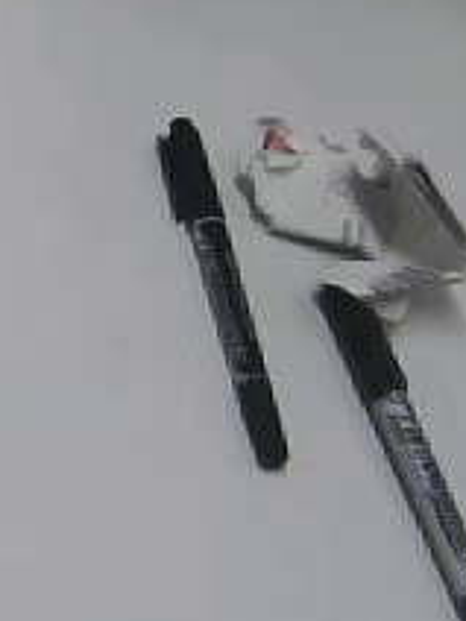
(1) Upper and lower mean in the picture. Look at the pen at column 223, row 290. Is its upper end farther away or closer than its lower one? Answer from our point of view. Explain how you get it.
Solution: Ends: upper column 171, row 120; lower column 278, row 467
Axis, lower to upper (right, down, forward): x=-0.21, y=-0.78, z=0.59
Result: farther away
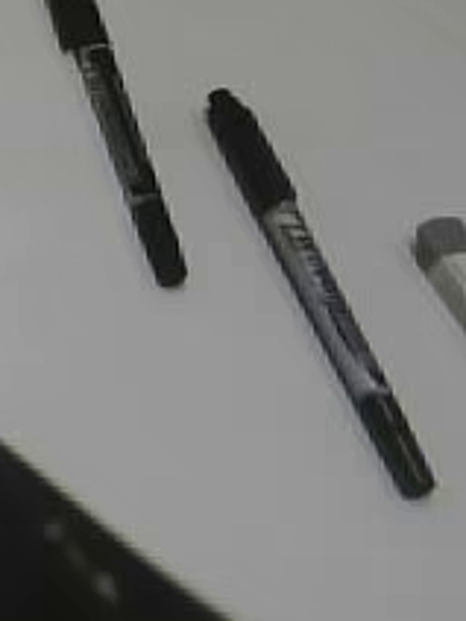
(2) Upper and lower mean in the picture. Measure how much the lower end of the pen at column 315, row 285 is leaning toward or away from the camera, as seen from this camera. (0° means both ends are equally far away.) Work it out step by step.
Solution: Ends: lower column 421, row 497; upper column 216, row 90
Axis, upper to lower (right, down, forward): x=0.32, y=0.82, z=-0.47
Result: 28 degrees toward
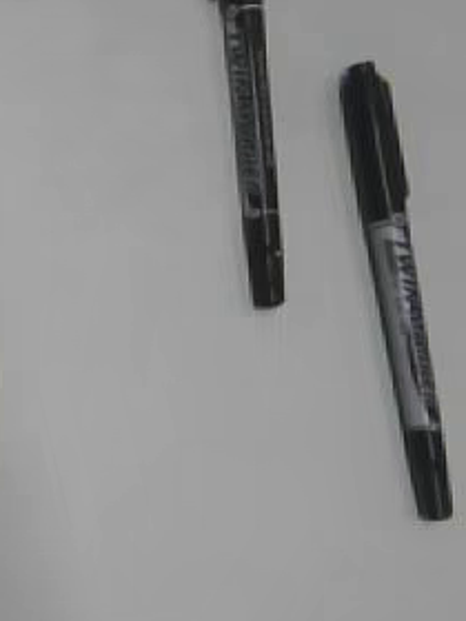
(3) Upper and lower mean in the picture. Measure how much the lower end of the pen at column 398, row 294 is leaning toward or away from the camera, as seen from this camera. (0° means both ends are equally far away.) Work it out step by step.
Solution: Ends: lower column 436, row 520; upper column 358, row 64
Axis, upper to lower (right, down, forward): x=0.17, y=0.98, z=-0.09
Result: 5 degrees toward
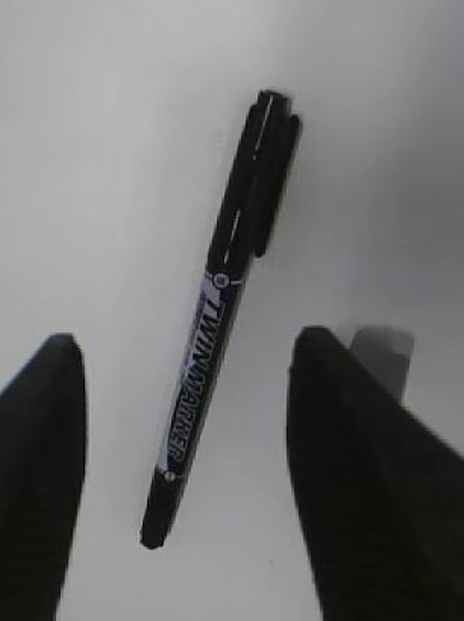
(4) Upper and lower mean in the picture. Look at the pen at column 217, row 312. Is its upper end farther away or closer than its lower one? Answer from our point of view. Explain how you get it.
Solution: Ends: upper column 280, row 93; lower column 149, row 547
Axis, lower to upper (right, down, forward): x=0.26, y=-0.88, z=-0.40
Result: closer
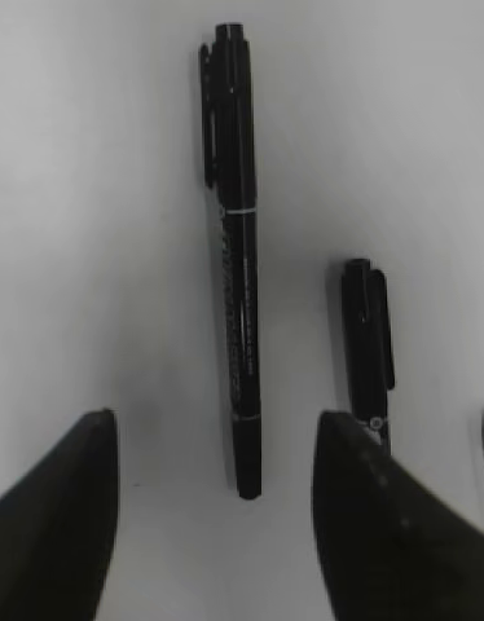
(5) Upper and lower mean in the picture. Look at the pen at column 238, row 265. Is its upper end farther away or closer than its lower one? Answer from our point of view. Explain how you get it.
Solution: Ends: upper column 224, row 24; lower column 252, row 498
Axis, lower to upper (right, down, forward): x=-0.06, y=-0.96, z=-0.26
Result: closer
